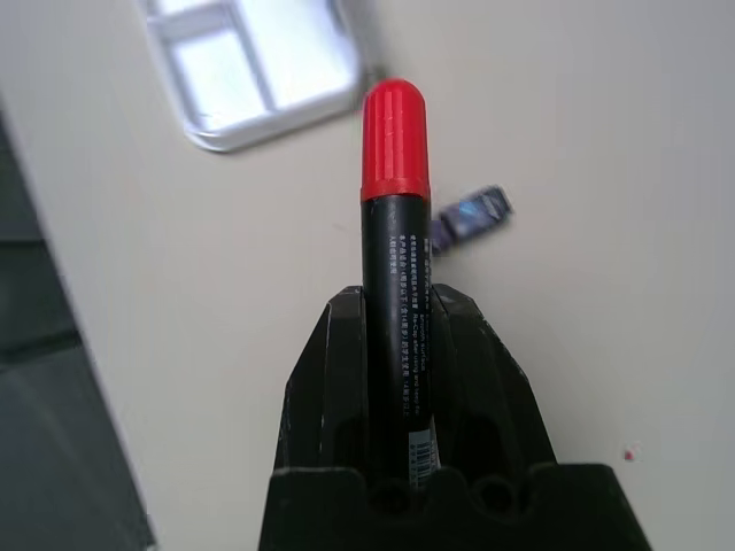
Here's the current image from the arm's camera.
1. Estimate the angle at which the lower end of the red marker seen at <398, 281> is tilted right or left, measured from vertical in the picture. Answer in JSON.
{"direction": "right", "degrees": 2}
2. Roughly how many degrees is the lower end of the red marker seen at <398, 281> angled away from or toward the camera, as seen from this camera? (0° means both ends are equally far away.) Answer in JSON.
{"direction": "toward", "degrees": 6}
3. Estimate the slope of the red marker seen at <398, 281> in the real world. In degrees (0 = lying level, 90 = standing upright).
1 degree.
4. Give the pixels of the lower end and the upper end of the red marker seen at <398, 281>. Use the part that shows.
<405, 486> and <390, 79>
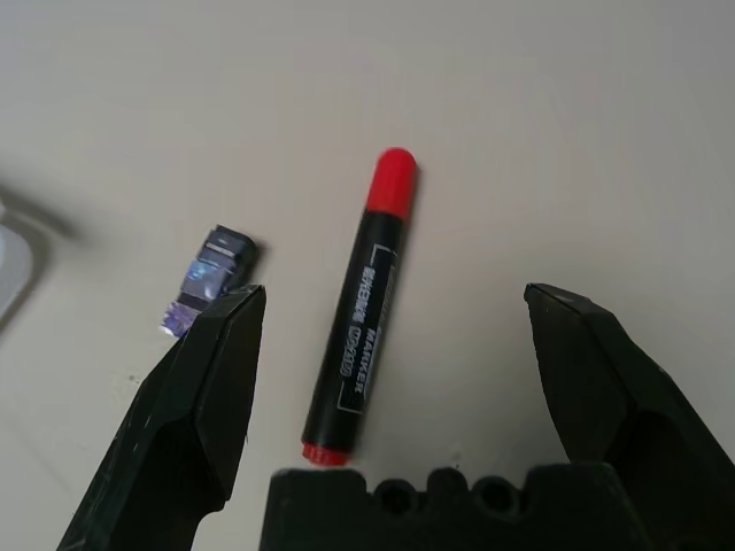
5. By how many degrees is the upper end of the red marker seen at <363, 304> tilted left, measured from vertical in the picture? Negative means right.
-15
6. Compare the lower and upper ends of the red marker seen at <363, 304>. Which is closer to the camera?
Lower.
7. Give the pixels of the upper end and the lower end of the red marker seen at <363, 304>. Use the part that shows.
<403, 149> and <321, 465>
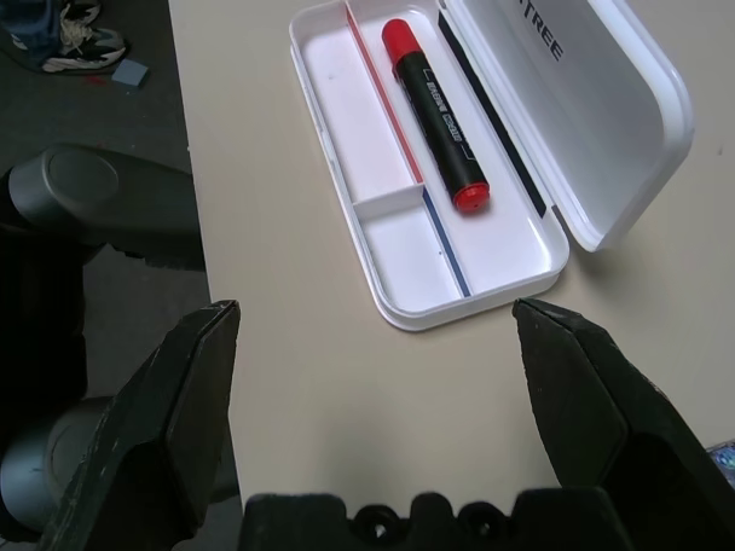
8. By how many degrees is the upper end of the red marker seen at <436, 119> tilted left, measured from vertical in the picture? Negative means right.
24
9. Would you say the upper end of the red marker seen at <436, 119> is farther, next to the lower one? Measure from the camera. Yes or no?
Yes.
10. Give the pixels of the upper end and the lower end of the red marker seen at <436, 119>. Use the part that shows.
<391, 19> and <476, 210>
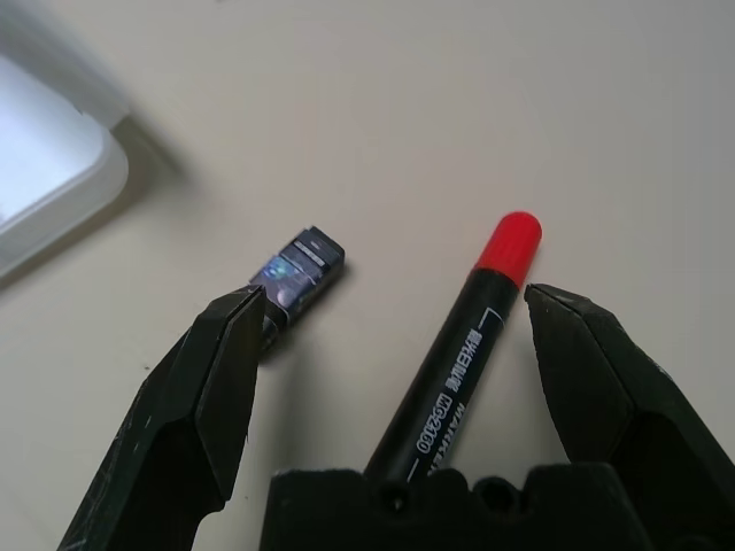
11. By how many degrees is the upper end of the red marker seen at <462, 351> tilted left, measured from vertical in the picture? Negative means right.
-24
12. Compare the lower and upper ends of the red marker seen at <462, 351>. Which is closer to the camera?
Lower.
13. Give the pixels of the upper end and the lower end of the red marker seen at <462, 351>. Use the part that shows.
<524, 212> and <396, 495>
